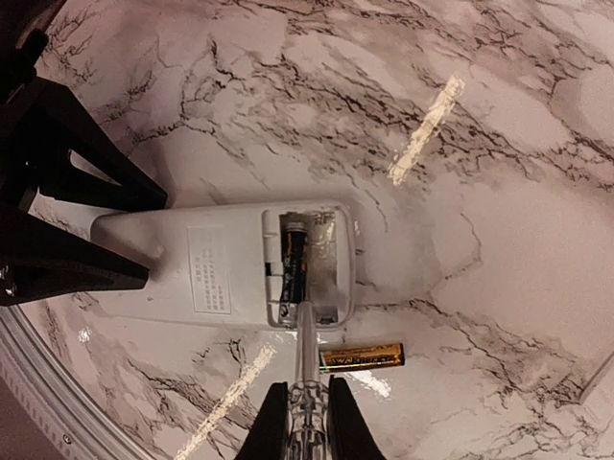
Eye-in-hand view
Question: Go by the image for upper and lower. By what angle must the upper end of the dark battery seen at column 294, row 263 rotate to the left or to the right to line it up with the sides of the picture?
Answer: 0 deg

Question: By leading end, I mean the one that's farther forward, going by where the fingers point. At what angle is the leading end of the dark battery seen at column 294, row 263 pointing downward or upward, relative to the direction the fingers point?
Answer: 52 deg up

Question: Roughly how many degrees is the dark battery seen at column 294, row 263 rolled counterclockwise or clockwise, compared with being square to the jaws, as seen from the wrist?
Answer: 0 deg

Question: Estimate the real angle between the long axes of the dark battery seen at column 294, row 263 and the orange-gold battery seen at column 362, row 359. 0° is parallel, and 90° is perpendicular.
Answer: 83 deg

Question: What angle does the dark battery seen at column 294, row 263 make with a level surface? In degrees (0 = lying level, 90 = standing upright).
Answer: 15 deg

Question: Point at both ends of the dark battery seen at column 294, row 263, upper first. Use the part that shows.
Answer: column 294, row 221 and column 294, row 305

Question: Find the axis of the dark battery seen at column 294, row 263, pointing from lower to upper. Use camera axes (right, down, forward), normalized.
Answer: [-0.01, -0.98, 0.19]

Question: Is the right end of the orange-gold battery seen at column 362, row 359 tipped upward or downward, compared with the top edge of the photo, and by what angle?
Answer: 7 deg up

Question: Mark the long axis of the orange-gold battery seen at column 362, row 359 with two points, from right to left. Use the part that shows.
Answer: column 404, row 353 and column 319, row 363

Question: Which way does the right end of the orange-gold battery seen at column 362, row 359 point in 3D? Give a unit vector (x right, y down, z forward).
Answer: [0.96, -0.17, -0.21]

